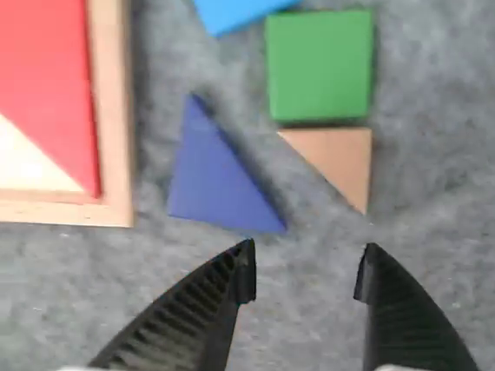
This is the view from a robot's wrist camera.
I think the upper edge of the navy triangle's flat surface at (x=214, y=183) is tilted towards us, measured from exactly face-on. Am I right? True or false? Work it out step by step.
Normal (right, down, forward): [-0.04, 0.31, -0.95]
Result: true
